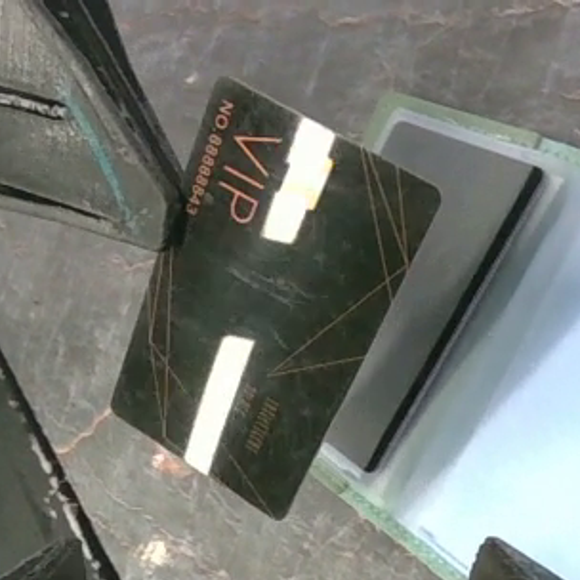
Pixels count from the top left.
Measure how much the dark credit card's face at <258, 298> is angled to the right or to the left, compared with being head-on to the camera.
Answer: 27° to the left.
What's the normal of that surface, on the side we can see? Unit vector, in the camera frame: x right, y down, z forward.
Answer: [-0.42, 0.05, -0.91]
